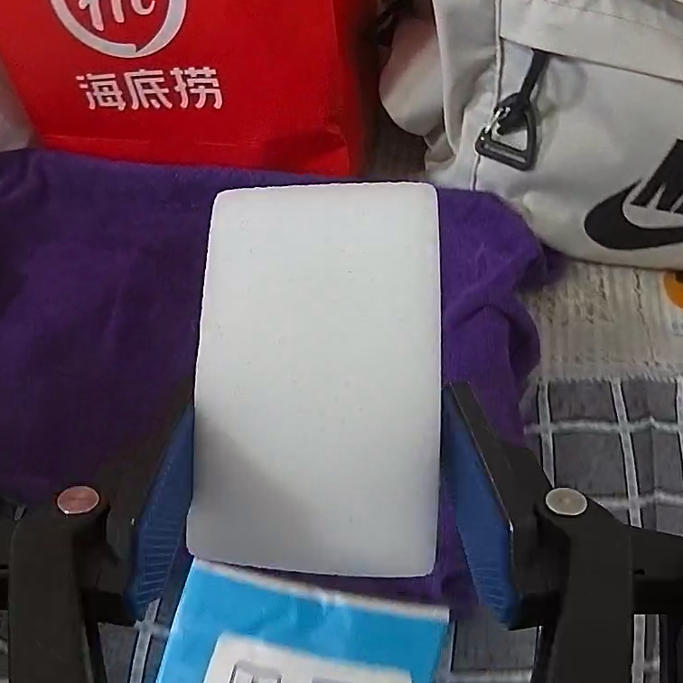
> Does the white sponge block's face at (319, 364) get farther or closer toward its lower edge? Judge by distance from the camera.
Closer.
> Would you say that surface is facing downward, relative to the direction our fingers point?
Nope.
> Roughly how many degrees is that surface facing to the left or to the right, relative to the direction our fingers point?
15 degrees to the left.
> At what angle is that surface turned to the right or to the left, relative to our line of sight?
13 degrees to the left.
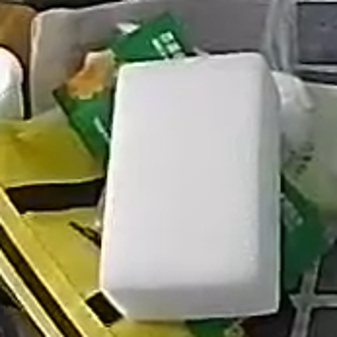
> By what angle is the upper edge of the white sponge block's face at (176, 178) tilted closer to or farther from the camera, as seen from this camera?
26 degrees farther from the camera.
